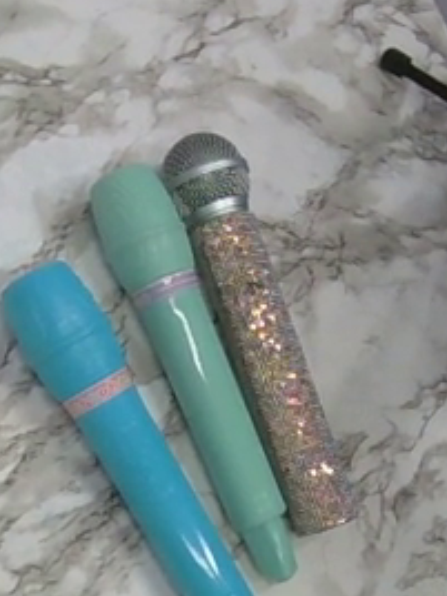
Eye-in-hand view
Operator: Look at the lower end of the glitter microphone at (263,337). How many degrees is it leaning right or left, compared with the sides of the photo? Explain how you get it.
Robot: Ends: lower (329,528); upper (191,135)
Result: 19 deg right
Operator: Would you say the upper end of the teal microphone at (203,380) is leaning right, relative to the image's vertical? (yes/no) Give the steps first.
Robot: Ends: upper (116,170); lower (285,579)
Result: No
